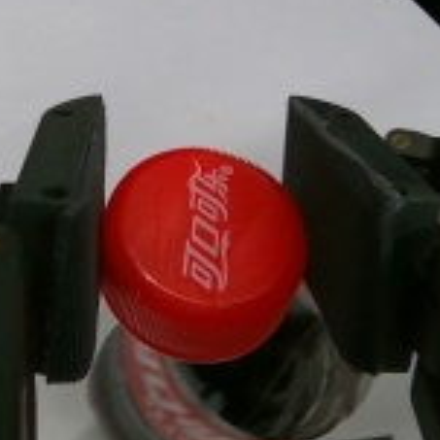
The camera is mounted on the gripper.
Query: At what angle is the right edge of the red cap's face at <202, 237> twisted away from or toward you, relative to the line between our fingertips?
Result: 7° away.
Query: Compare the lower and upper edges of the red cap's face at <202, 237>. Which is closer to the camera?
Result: Lower.
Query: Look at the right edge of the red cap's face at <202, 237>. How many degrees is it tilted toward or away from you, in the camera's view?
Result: 13° away.
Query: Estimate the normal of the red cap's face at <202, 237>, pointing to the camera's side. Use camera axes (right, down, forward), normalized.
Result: [0.21, -0.54, -0.82]
